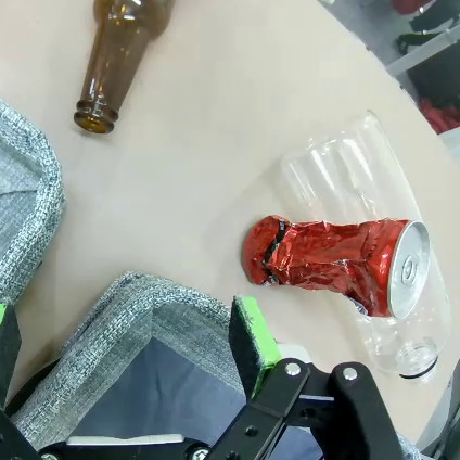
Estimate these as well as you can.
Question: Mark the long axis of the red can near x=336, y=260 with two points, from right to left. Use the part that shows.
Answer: x=428, y=273 and x=244, y=245

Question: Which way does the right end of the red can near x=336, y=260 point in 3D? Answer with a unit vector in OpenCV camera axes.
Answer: [0.56, 0.06, -0.83]

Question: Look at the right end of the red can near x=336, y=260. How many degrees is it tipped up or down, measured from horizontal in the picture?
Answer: 9 degrees down

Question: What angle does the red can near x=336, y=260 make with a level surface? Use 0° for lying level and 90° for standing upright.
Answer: 79 degrees

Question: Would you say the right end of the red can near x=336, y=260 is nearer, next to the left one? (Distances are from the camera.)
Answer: yes

